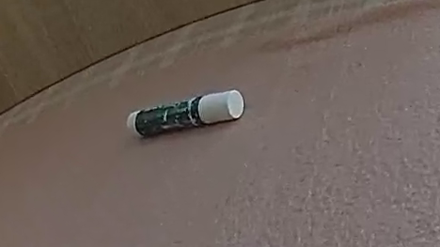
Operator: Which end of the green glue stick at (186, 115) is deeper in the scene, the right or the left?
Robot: left
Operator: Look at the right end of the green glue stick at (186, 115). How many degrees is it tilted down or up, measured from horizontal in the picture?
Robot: 12 deg up
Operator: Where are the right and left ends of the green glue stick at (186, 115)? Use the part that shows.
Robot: (245, 103) and (128, 129)
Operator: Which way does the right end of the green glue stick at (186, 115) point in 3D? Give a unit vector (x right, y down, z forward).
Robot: (0.84, -0.12, -0.53)
